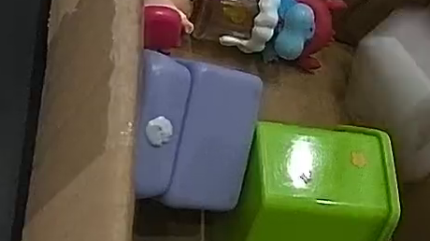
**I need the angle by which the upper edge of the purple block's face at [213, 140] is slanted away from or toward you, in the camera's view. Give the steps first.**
Normal (right, down, forward): (0.47, 0.07, -0.88)
Result: 6° toward me

